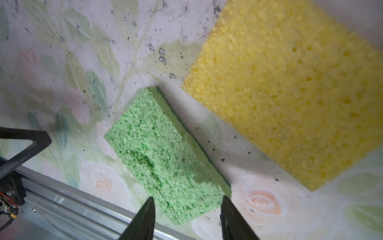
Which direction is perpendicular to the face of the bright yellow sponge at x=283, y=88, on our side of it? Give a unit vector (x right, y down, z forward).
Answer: [-0.27, 0.26, -0.93]
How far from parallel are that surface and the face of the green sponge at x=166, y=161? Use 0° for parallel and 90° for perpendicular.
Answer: 3 degrees
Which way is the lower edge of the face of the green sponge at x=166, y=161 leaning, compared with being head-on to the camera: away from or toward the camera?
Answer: away
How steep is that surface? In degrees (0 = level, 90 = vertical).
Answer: 2 degrees
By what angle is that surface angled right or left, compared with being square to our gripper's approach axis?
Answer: left by 17 degrees
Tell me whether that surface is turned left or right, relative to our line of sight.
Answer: left
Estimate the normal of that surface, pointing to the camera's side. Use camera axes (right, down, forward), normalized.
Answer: [-0.26, 0.23, -0.94]
